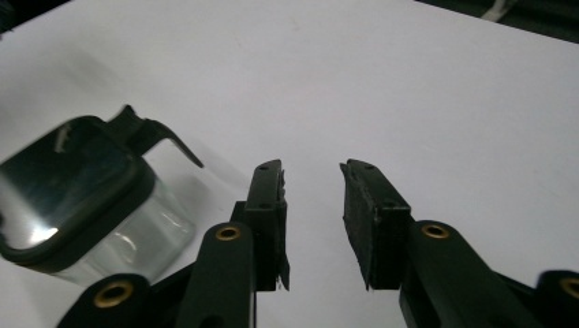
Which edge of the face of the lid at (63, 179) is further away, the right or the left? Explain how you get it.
Normal (right, down, forward): x=-0.08, y=-0.54, z=-0.84
Result: left
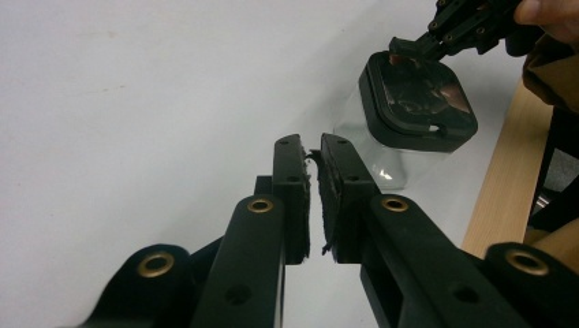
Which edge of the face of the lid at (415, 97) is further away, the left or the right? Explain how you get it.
Normal (right, down, forward): x=0.21, y=-0.49, z=-0.85
Result: right
